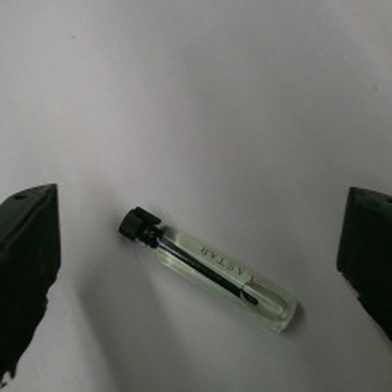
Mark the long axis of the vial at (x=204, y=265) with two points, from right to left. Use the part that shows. (x=292, y=318) and (x=124, y=217)
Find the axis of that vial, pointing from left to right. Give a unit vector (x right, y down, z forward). (0.87, 0.50, -0.06)
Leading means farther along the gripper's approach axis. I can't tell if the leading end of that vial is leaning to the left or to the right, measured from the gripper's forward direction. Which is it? to the left
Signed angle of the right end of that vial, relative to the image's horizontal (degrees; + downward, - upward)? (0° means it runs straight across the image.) 31
